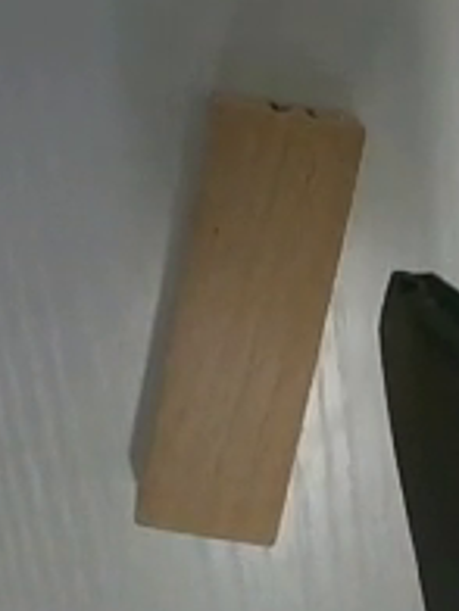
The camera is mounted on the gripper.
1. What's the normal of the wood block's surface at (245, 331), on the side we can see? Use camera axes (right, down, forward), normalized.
(0.11, 0.34, -0.93)
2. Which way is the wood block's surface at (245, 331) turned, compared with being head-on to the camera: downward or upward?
Down
